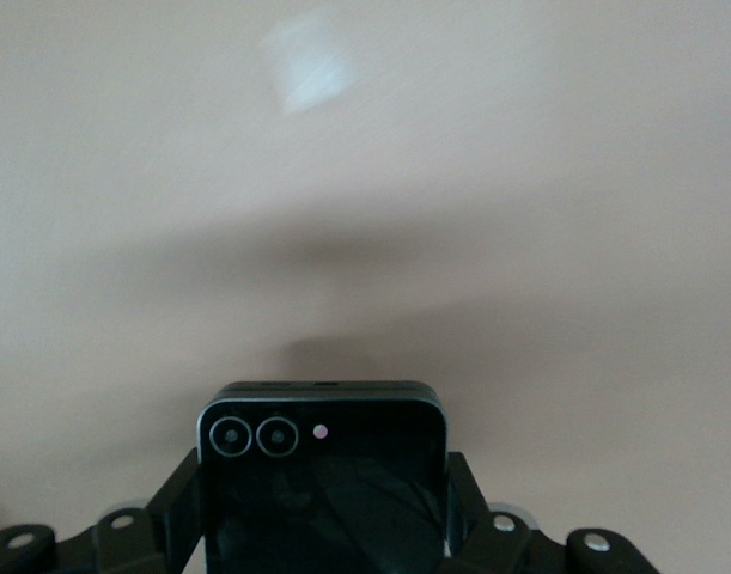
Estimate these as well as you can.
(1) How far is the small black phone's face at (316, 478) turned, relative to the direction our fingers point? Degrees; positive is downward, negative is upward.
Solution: 1
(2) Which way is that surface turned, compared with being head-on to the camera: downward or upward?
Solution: Down
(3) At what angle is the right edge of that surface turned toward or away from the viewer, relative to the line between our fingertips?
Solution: 2° away
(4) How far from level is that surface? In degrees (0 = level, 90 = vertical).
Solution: 9°
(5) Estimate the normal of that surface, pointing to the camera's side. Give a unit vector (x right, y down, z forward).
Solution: [0.05, 0.09, -0.99]
